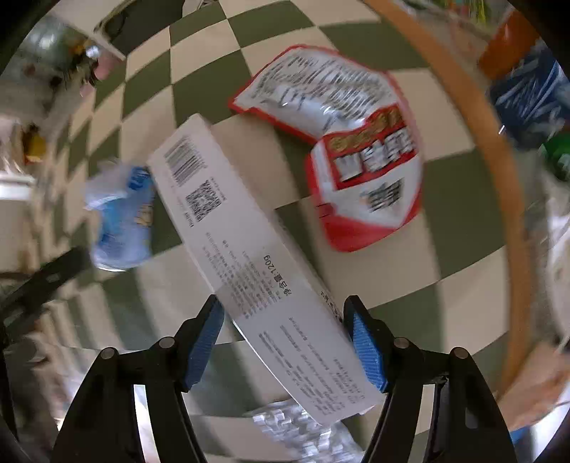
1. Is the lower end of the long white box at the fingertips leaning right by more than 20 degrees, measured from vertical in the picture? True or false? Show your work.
Ends: lower (x=360, y=418); upper (x=170, y=127)
Result: True
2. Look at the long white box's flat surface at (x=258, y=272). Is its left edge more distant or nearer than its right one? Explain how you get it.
Normal (right, down, forward): [-0.20, -0.08, -0.98]
Result: More distant
